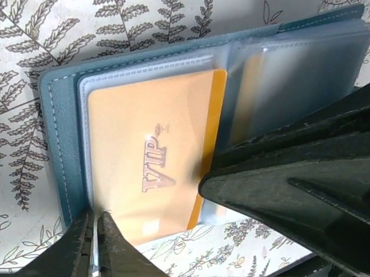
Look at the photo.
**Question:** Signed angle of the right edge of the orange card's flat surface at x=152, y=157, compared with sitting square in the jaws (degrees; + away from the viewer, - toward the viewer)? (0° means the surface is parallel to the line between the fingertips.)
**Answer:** 20

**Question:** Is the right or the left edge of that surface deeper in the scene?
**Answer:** the right edge

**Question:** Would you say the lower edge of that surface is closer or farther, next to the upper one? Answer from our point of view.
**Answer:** farther

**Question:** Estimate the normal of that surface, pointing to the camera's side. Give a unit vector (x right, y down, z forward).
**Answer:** x=0.52, y=0.46, z=-0.72

